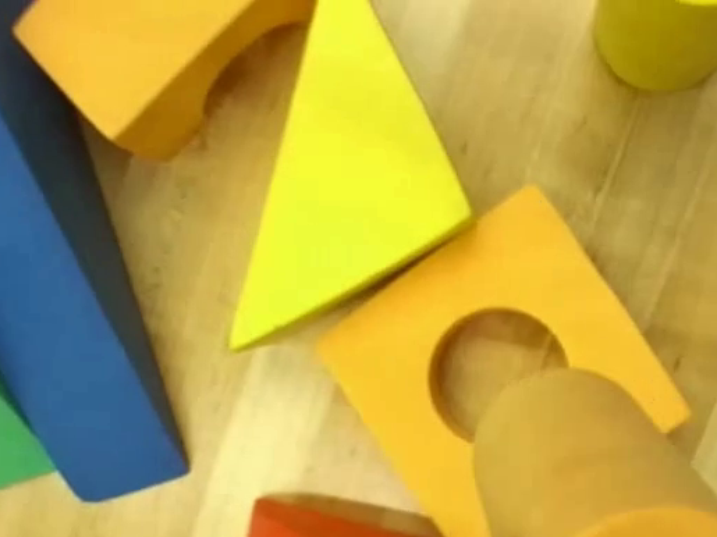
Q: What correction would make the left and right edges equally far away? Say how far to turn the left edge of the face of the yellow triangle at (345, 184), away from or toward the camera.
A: turn it 12 deg toward the camera
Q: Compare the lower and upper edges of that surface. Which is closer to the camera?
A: lower
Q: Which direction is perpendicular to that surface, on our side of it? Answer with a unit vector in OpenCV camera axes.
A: [-0.20, -0.08, -0.98]
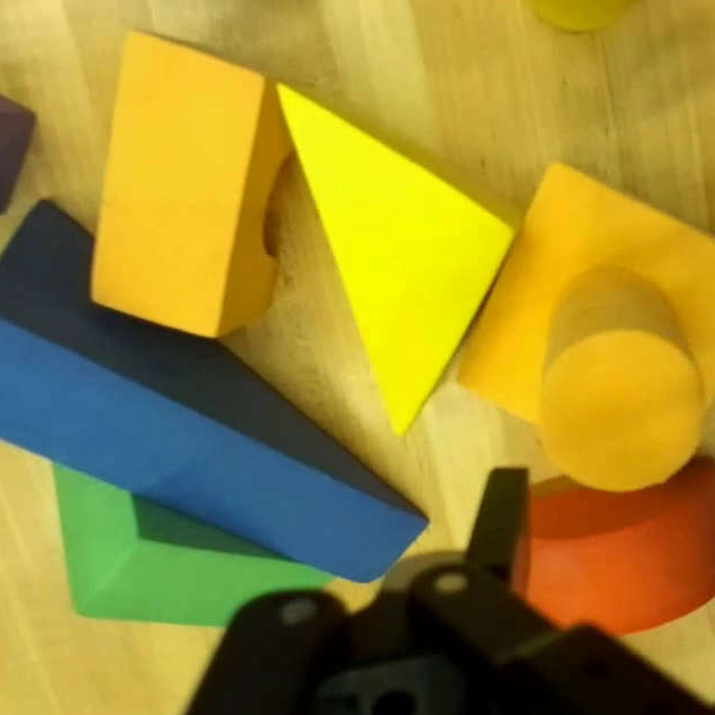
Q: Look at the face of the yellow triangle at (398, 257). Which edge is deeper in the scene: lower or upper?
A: lower
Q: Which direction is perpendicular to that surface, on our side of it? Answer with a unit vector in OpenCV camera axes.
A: [-0.34, 0.26, -0.91]
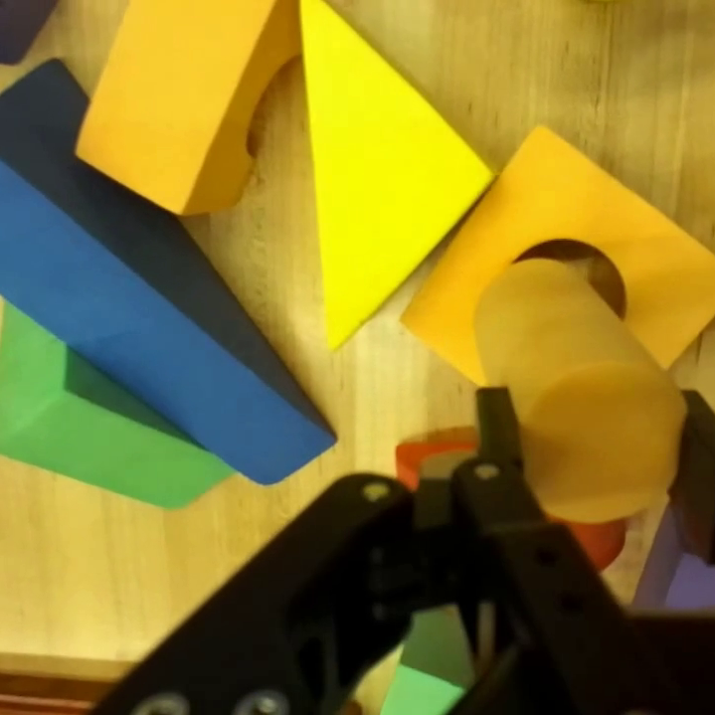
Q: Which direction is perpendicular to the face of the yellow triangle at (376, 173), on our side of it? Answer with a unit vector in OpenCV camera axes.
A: [-0.31, 0.25, -0.92]
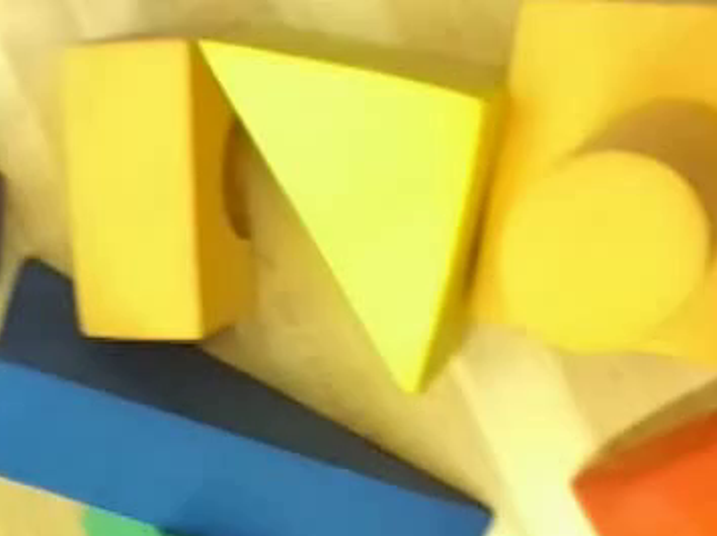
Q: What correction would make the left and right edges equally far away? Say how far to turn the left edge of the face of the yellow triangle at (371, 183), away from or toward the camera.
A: turn it 22 deg toward the camera
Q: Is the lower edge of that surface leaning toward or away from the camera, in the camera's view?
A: away
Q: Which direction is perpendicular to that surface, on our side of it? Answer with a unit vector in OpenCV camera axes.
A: [-0.38, 0.23, -0.90]
